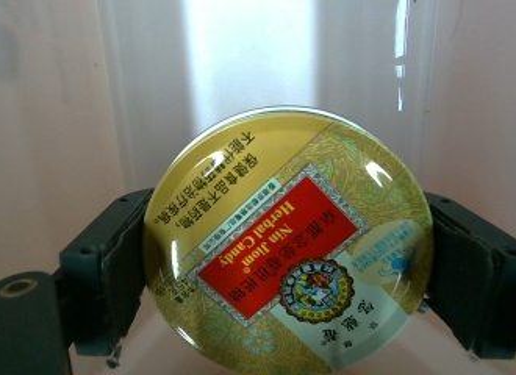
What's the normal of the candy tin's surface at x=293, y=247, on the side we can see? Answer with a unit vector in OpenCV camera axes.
[-0.01, 0.23, -0.97]
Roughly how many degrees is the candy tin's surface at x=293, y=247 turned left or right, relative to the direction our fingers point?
2 degrees left.
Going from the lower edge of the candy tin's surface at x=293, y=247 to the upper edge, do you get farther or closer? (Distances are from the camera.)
Closer.
